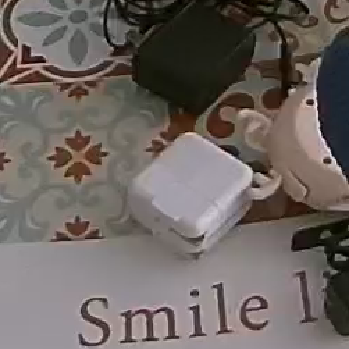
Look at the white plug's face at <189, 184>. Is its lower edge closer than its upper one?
Yep

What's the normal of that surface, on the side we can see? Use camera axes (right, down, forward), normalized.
(-0.03, -0.58, -0.82)

